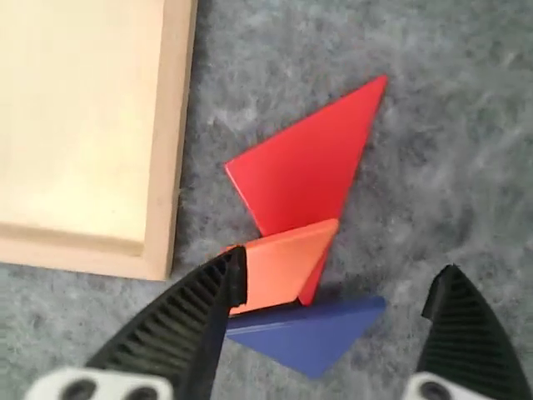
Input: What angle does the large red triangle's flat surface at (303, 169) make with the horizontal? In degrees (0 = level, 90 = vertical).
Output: 1 degree
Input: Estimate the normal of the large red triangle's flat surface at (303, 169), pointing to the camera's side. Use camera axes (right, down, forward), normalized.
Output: [-0.03, 0.14, -0.99]
